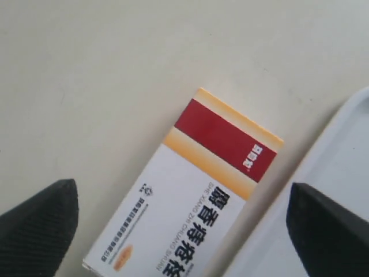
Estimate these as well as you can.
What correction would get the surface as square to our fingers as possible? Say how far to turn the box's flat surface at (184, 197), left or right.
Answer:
Turn it right by 5°
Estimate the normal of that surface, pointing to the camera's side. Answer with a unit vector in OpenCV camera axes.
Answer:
x=-0.08, y=-0.06, z=-1.00
